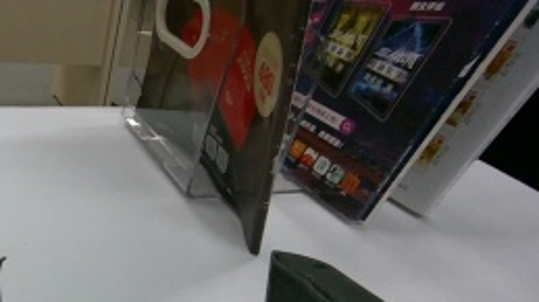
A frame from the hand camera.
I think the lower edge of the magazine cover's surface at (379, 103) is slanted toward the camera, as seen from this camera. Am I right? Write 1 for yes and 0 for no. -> 1
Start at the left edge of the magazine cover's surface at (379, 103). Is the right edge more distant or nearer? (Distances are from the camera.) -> nearer
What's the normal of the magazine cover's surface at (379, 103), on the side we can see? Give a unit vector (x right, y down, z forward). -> (-0.64, -0.10, -0.76)
